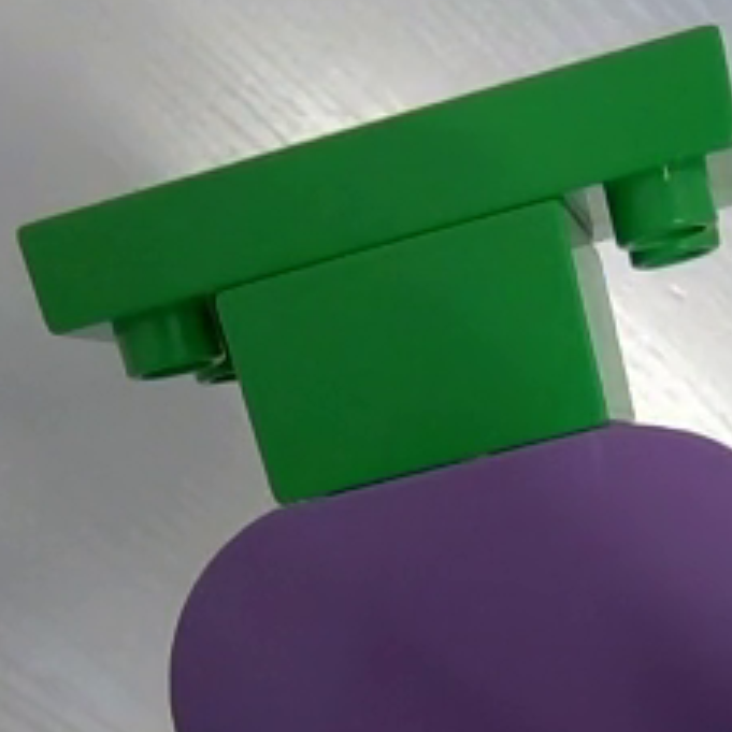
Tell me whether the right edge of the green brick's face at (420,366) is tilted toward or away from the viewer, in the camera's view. toward
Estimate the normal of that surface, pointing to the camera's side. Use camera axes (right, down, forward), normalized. x=-0.28, y=-0.06, z=-0.96
